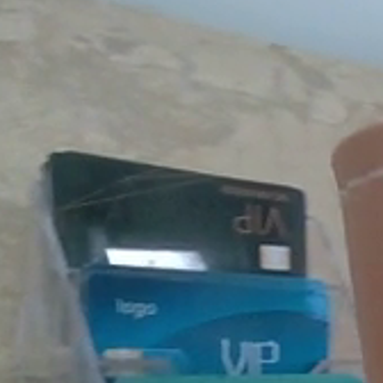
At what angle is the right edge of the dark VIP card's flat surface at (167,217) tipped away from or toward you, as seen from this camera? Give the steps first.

Normal (right, down, forward): [0.42, -0.27, -0.87]
Result: away by 24 degrees

